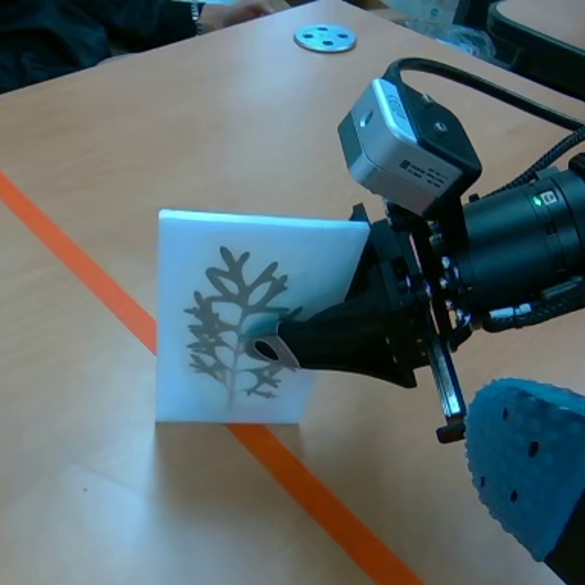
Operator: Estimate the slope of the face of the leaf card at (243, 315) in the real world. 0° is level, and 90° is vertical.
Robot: 87°
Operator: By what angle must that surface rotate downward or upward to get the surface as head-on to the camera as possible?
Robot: Turn it 43° up
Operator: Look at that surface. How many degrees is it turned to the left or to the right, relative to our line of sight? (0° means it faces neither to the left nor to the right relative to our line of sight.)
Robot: 5° right
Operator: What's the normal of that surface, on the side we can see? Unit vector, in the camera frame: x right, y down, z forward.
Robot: (0.12, 0.66, -0.74)
